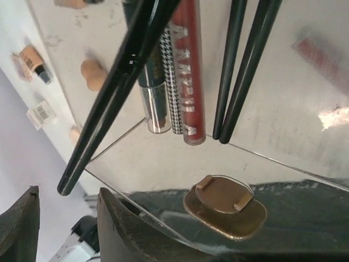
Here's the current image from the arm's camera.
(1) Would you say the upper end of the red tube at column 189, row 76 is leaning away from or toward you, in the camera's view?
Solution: Toward.
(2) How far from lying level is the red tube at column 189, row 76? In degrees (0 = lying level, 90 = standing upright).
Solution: 2 degrees.
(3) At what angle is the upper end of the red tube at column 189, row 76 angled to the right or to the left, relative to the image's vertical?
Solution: Left by 6 degrees.
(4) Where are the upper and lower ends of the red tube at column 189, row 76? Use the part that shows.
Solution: column 181, row 0 and column 195, row 144
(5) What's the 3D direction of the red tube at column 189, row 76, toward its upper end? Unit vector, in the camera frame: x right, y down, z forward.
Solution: (-0.12, -0.80, -0.59)
